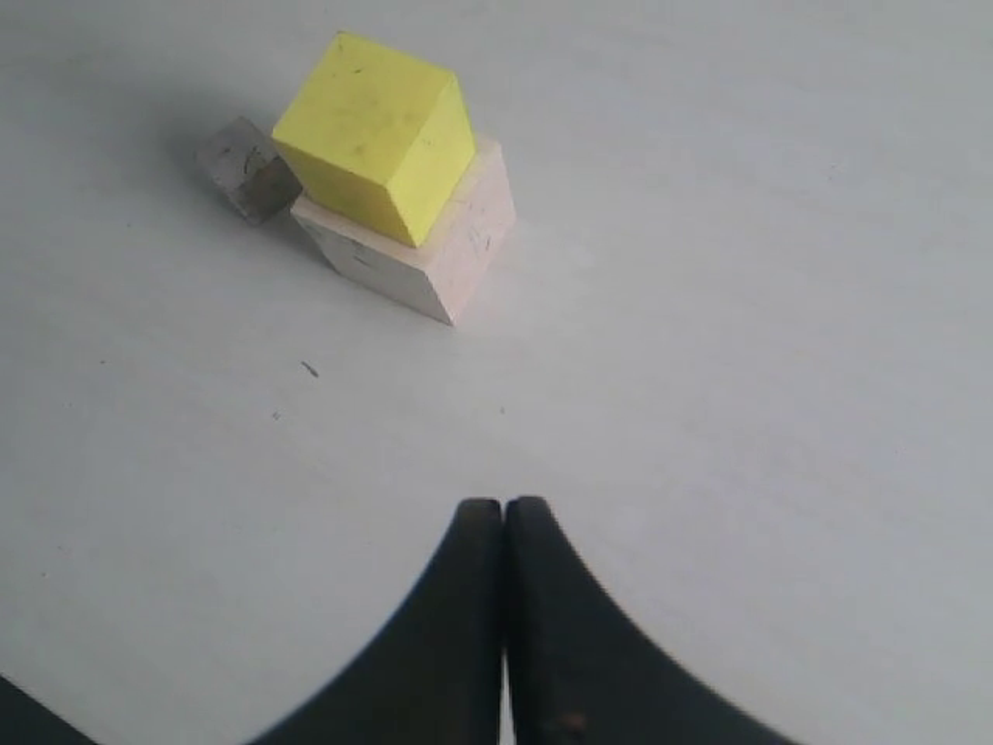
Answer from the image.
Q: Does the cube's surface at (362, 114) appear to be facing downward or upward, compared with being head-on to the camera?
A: up
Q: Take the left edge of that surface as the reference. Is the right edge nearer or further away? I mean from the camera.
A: nearer
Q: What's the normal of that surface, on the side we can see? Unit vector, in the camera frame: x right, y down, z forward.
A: (-0.13, -0.26, -0.96)
